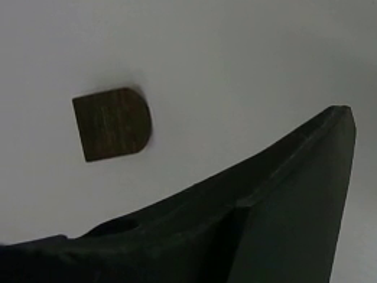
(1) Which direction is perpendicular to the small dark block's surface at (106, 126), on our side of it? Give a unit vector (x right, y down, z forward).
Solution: x=-0.45, y=0.14, z=-0.88
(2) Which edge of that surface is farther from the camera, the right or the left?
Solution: Left
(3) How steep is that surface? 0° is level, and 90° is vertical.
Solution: 2°
